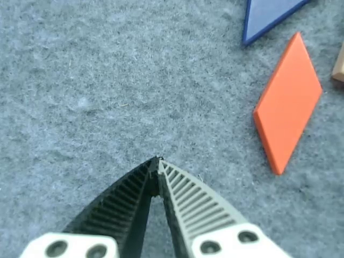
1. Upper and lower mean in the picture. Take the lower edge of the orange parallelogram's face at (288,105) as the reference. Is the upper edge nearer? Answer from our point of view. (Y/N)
N
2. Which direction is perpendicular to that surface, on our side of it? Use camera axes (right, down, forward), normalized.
x=-0.05, y=-0.08, z=-1.00
